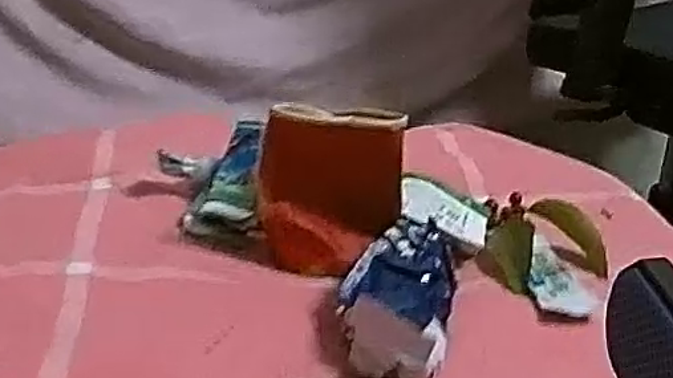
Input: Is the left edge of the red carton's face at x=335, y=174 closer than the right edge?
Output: Yes.
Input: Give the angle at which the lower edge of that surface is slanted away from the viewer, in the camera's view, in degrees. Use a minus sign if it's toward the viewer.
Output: 35
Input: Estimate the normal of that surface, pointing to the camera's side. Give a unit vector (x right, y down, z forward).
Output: [0.12, 0.58, -0.81]
